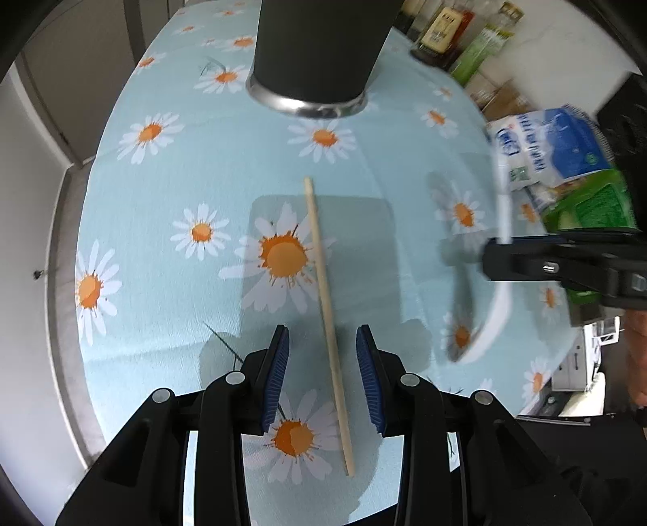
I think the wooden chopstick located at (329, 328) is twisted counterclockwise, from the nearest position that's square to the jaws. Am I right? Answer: Yes.
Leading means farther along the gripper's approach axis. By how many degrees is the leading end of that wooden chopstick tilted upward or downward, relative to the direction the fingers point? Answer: Up by 60°.
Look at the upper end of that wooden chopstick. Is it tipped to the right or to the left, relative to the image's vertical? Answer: Left.
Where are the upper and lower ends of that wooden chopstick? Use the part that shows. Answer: (308, 176) and (351, 476)
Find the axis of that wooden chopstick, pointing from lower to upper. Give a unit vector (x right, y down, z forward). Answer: [-0.14, -0.95, 0.27]
